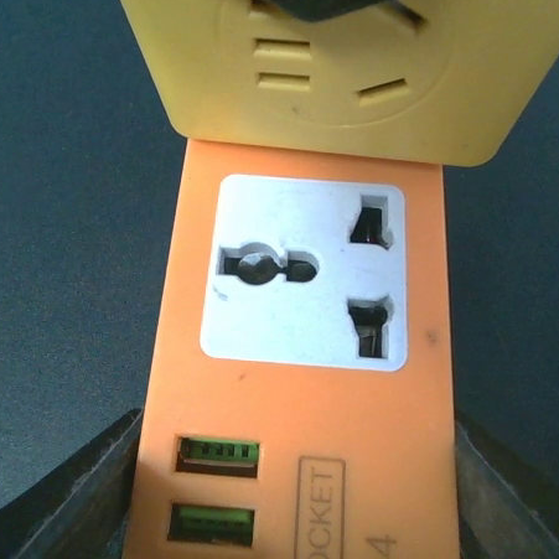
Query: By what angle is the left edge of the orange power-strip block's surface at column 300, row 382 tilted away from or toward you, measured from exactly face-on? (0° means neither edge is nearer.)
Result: Toward me by 2 deg.
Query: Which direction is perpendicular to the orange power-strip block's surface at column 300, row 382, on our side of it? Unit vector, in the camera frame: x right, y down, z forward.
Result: (0.00, -0.29, -0.96)
